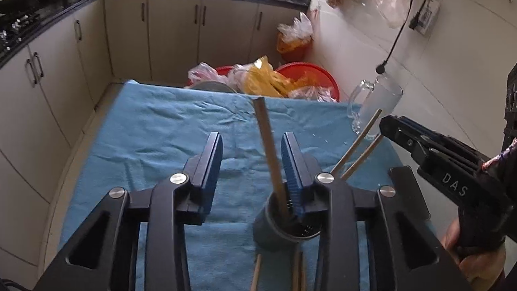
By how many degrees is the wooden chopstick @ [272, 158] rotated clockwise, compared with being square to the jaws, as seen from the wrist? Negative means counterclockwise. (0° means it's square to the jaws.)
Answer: -14
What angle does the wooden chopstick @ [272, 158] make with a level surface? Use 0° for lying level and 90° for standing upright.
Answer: 55 degrees
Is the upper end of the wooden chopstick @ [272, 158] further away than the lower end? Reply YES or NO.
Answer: NO
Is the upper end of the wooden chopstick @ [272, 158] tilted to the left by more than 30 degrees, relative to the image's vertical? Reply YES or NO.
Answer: NO
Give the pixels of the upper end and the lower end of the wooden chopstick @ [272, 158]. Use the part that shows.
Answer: [257, 97] and [286, 219]
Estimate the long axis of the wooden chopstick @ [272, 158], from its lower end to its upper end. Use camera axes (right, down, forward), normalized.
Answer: [-0.22, -0.87, -0.44]
